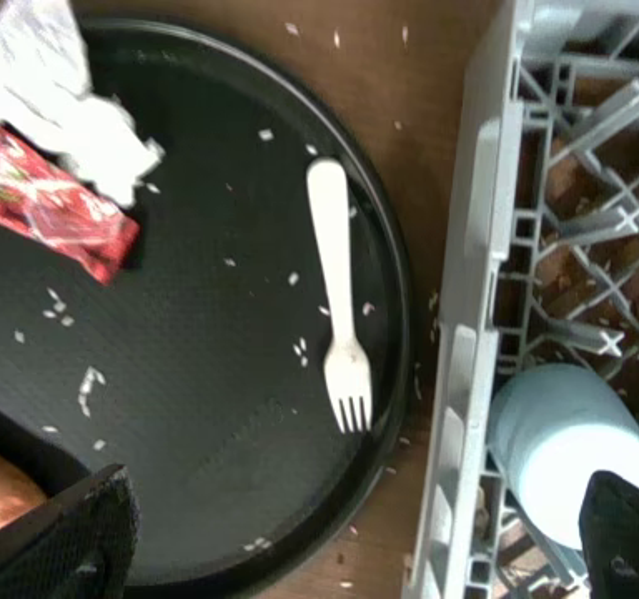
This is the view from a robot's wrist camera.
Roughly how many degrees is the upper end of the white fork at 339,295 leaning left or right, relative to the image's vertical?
7 degrees left.
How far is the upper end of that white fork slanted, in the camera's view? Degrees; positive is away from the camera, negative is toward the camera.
2
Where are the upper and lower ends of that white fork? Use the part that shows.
322,158 and 355,431
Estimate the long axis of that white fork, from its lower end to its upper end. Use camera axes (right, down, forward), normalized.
(-0.12, -0.99, 0.03)
